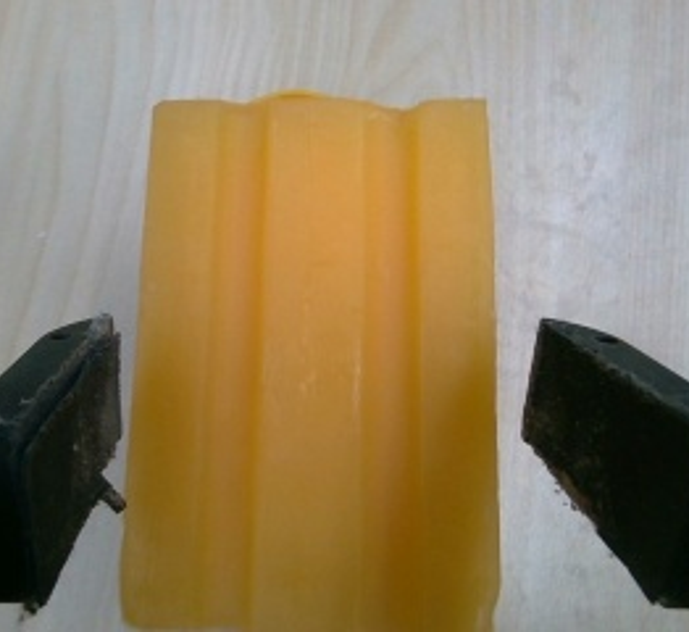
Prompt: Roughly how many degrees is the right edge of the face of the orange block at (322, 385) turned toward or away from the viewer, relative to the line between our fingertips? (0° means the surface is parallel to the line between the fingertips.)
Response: 3° toward

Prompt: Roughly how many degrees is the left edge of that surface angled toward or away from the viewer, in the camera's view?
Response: 2° toward

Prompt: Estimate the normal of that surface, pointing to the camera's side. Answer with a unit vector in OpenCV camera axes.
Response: x=0.07, y=-0.13, z=-0.99

